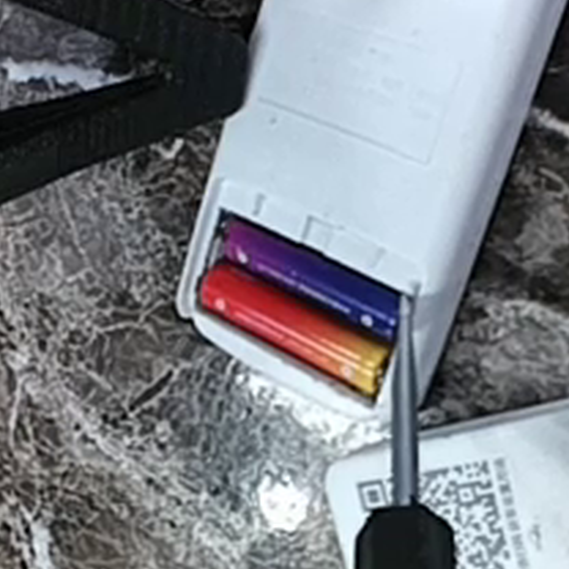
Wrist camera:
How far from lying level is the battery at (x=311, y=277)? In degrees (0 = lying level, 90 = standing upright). 2 degrees
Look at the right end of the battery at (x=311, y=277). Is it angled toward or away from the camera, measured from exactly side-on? Toward the camera
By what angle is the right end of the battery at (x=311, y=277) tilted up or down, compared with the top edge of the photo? Down by 26 degrees
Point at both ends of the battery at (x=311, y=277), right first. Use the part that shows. (x=403, y=322) and (x=220, y=232)
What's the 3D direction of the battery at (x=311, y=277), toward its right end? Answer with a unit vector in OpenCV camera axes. (0.79, 0.40, -0.47)
